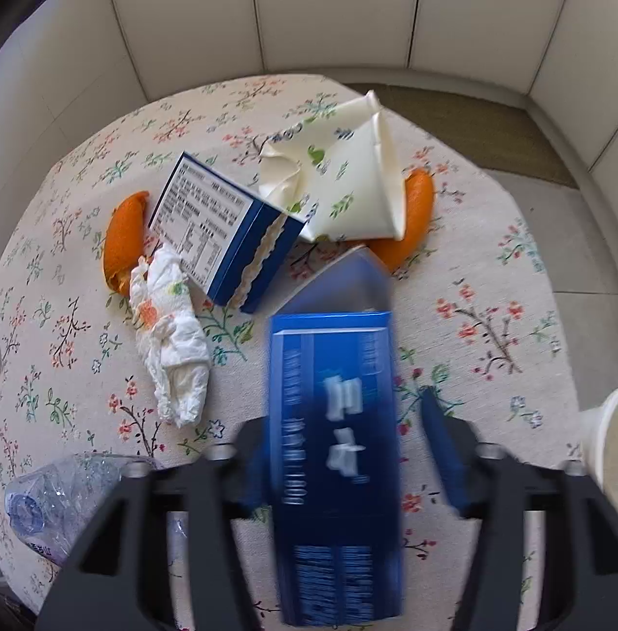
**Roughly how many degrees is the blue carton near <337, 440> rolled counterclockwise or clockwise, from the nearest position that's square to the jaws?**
1 degree counterclockwise.

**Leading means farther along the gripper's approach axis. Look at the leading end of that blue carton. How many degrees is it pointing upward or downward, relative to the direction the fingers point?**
55 degrees upward.

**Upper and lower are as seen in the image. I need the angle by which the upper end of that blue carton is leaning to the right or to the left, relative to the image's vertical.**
0 degrees.

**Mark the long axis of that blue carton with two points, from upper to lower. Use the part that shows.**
<338, 247> and <341, 627>

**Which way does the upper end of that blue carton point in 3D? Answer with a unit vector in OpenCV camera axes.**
(0.04, -0.93, 0.36)

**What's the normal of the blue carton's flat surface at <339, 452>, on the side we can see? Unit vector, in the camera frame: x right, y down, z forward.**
(-0.13, -0.35, -0.93)

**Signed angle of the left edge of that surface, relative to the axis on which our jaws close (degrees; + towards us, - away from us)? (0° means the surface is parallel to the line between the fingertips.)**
1

